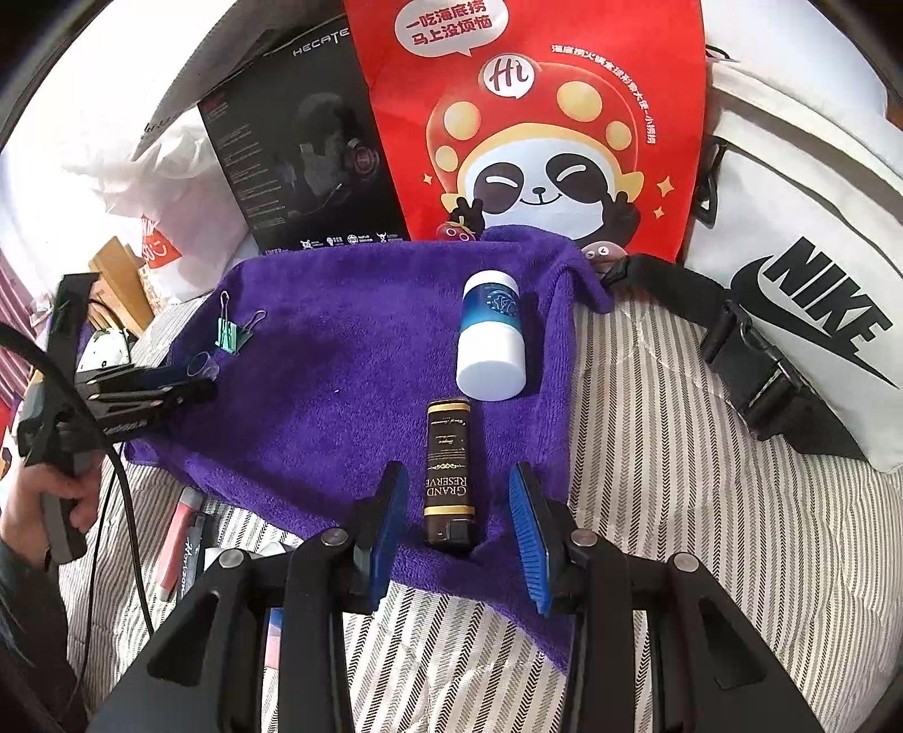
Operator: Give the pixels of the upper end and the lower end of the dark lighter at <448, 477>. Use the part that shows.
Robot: <448, 398> and <449, 555>
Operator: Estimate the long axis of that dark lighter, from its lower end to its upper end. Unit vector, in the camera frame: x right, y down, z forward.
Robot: [-0.01, -0.76, 0.65]
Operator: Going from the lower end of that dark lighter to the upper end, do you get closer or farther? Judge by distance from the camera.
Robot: Farther
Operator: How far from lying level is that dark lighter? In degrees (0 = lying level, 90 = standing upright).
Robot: 1°
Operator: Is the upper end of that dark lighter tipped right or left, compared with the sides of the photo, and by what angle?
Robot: 0°
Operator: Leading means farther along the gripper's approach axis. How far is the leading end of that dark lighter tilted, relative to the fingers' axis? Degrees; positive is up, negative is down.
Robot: 37
